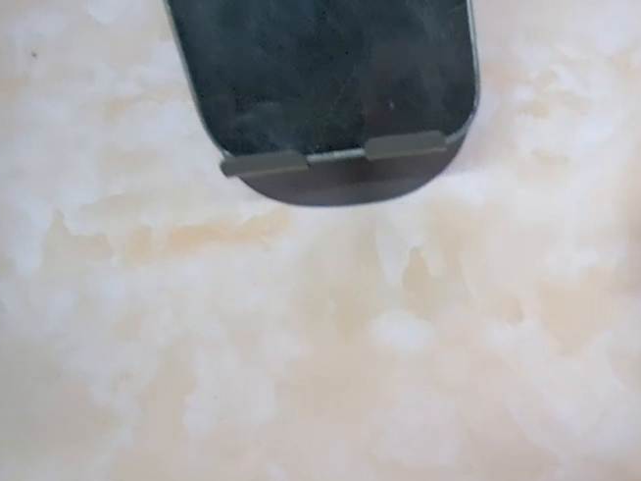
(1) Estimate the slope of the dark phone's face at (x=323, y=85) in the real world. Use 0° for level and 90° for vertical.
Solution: 50 degrees
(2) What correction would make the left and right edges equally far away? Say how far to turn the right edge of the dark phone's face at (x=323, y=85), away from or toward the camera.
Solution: turn it away from the camera by 5 degrees
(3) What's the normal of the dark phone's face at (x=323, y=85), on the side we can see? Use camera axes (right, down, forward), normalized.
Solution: (-0.11, 0.16, -0.98)
